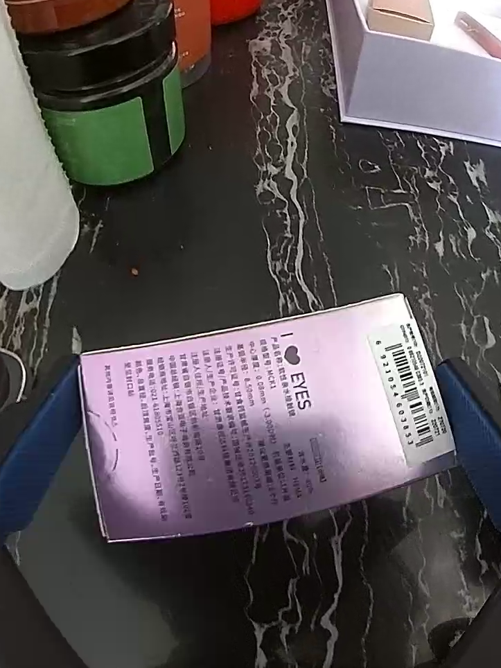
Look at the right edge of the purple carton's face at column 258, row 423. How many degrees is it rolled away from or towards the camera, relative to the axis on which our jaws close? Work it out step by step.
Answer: Normal (right, down, forward): (0.02, -0.30, -0.95)
Line between the fingertips: (1.00, 0.01, 0.00)
Result: 1° away from the camera
